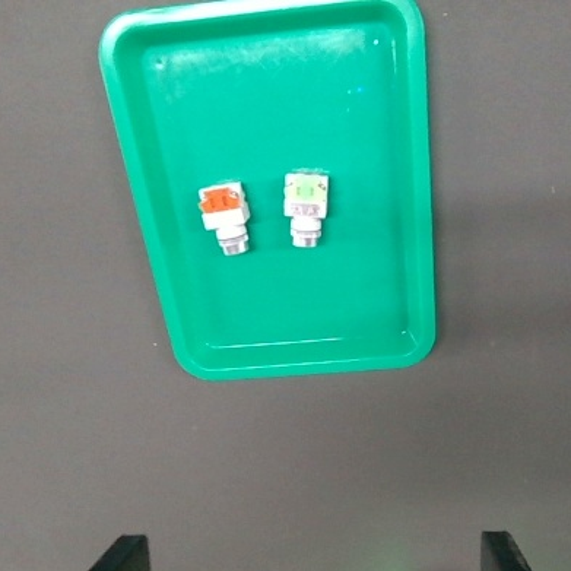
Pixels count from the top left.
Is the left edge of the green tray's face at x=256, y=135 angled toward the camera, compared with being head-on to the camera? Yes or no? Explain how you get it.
Normal (right, down, forward): [-0.14, 0.33, -0.93]
Result: no
